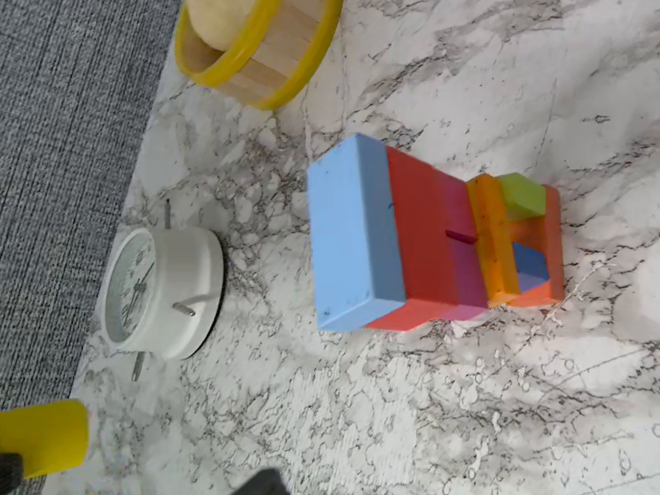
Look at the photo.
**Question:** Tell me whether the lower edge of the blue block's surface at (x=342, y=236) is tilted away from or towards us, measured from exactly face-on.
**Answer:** Towards us

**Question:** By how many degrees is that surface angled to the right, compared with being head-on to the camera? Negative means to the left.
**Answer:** -54

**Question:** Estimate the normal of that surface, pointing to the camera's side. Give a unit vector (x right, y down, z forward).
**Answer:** [-0.80, -0.19, -0.57]

